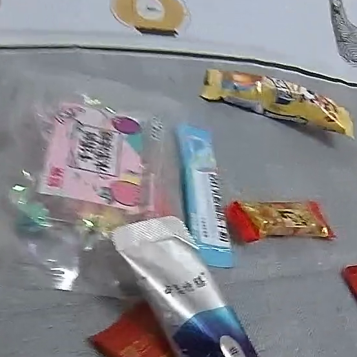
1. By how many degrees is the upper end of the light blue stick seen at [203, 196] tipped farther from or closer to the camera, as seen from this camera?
Farther by 43°
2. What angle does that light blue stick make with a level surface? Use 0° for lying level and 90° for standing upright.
0°
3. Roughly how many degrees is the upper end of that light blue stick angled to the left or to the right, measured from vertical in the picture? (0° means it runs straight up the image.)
Left by 9°
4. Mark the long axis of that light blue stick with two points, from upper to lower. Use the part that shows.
[191, 122] and [214, 270]
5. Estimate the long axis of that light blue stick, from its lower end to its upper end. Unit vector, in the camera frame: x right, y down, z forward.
x=-0.09, y=-0.71, z=0.70
